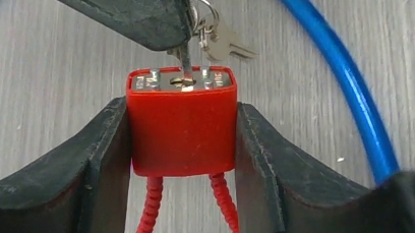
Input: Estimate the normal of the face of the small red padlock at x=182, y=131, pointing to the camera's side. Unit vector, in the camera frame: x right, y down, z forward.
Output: x=0.09, y=0.45, z=-0.89
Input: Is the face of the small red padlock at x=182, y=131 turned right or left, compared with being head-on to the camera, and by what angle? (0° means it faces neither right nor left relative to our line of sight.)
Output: Right by 3 deg
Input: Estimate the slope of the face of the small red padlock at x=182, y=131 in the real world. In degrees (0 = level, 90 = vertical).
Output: 47 deg
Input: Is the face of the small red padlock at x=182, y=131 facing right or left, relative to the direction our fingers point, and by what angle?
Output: Right by 3 deg
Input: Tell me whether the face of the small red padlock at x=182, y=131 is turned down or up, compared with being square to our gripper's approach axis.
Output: Up
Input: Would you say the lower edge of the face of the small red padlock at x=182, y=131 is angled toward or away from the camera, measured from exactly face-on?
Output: Away
